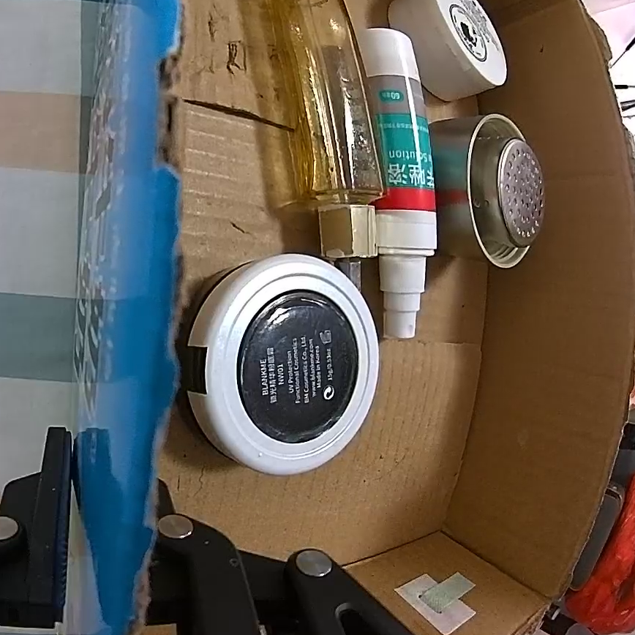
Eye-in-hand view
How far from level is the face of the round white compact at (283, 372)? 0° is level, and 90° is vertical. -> 6°
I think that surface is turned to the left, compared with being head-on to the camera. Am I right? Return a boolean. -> False
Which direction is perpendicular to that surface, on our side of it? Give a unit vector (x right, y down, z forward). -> (0.60, -0.01, -0.80)
